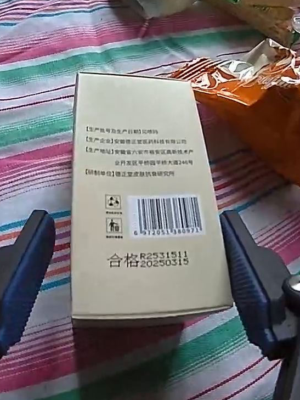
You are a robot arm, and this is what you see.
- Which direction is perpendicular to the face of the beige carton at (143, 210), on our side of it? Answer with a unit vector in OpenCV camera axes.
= [0.20, -0.41, -0.89]
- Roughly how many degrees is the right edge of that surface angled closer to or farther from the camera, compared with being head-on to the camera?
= 11° farther from the camera
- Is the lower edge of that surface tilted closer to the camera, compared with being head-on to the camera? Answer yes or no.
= yes
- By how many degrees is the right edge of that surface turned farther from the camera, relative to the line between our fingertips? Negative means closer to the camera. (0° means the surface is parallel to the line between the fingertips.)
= 8
